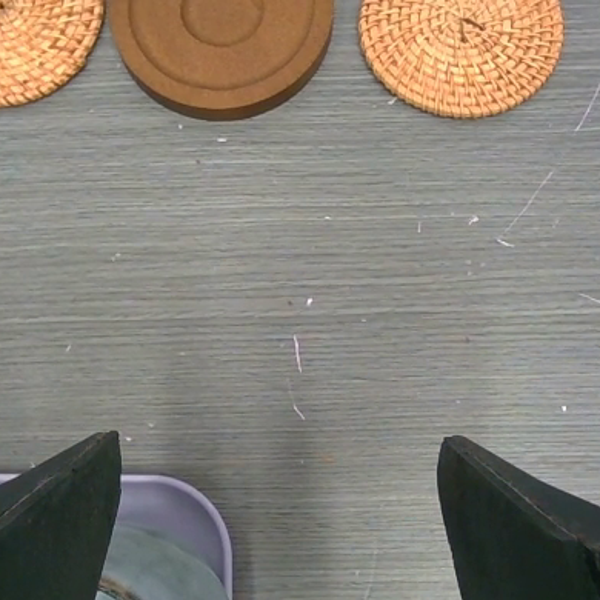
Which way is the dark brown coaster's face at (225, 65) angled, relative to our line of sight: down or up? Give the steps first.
Normal (right, down, forward): (0.01, -0.25, -0.97)
Result: Up.

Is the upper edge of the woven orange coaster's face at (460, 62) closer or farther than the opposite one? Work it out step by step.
Normal (right, down, forward): (0.00, -0.23, -0.97)
Result: Farther.

